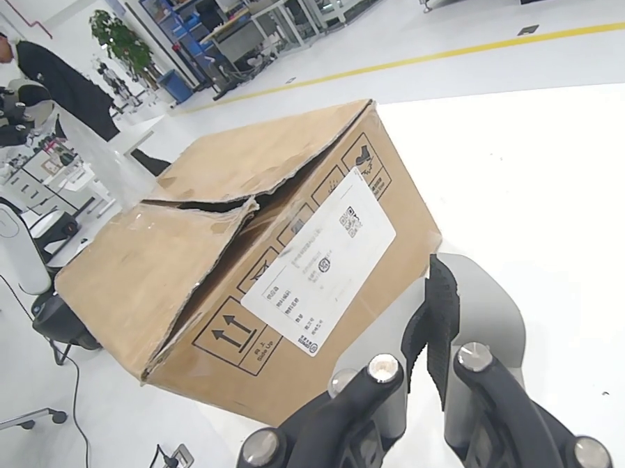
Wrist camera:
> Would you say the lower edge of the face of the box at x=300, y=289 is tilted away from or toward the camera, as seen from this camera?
away
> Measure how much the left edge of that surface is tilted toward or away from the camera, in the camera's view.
35° toward
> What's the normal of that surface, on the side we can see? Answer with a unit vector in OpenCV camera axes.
(0.59, 0.09, -0.81)
